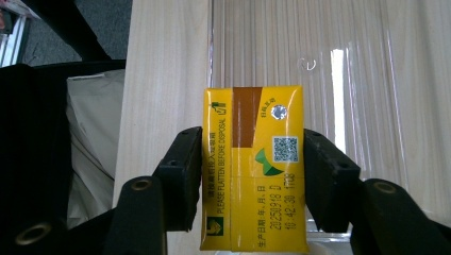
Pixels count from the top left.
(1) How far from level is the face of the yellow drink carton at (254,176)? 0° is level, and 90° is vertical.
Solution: 3°
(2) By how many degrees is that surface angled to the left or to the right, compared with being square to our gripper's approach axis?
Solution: To the left by 1°
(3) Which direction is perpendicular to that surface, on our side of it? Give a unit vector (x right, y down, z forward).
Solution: x=-0.01, y=-0.15, z=-0.99
